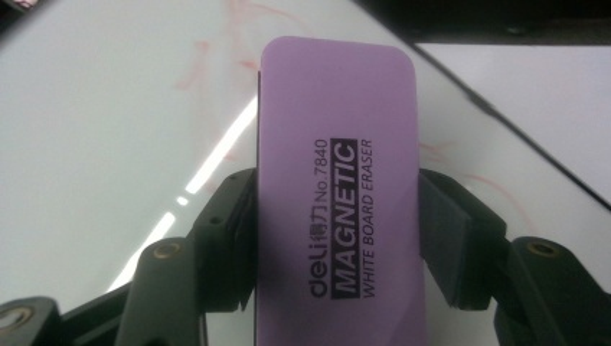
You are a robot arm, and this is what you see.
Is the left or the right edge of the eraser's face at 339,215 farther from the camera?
The right edge
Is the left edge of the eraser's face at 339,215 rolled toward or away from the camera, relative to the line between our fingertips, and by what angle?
Toward the camera by 5°
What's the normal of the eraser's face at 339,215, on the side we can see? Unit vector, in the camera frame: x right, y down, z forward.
[0.09, -0.12, -0.99]
